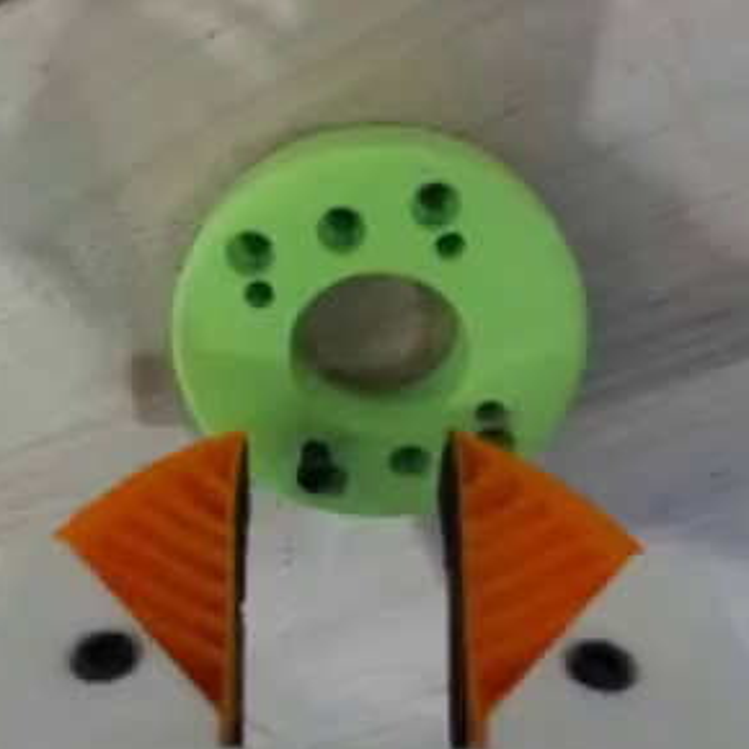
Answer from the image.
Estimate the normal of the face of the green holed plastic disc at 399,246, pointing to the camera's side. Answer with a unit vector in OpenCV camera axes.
[0.00, 0.47, -0.88]
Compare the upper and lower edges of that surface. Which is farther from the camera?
the lower edge
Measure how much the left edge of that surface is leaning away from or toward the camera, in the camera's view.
2° toward the camera
